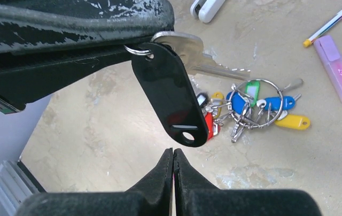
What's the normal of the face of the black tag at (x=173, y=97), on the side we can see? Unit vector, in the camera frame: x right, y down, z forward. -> (-0.32, 0.56, -0.77)
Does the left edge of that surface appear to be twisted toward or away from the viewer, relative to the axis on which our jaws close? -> away
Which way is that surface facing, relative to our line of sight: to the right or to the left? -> left
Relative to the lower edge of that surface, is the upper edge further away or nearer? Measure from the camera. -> nearer
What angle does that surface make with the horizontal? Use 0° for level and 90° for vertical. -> 50°
